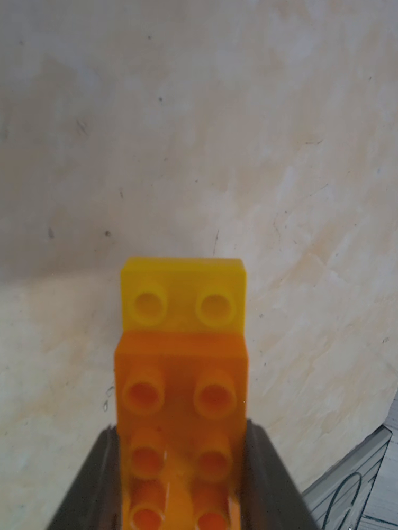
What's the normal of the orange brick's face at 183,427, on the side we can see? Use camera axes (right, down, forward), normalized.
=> (0.04, 0.19, -0.98)
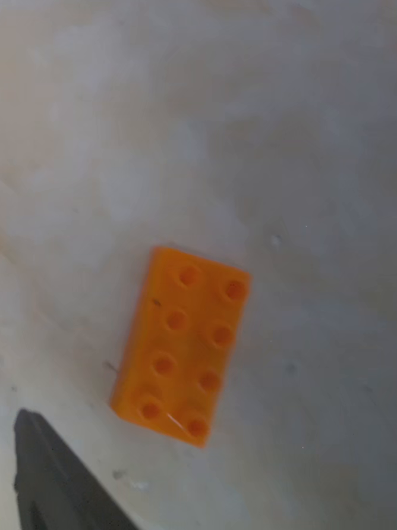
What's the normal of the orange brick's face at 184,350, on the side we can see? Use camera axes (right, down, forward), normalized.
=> (0.45, 0.03, -0.89)
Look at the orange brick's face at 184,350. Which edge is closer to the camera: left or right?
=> The left edge
